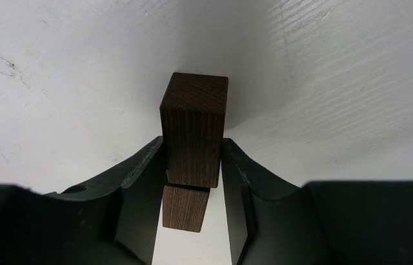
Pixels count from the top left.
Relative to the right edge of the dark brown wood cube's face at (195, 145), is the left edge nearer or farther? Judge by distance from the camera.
Farther.
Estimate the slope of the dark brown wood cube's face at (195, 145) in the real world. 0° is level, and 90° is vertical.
3 degrees.
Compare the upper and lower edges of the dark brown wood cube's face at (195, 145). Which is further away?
The lower edge.
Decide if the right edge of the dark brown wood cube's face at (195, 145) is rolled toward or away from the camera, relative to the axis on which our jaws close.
Toward the camera.
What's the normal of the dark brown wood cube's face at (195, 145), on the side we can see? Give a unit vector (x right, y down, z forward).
x=-0.14, y=0.69, z=-0.71
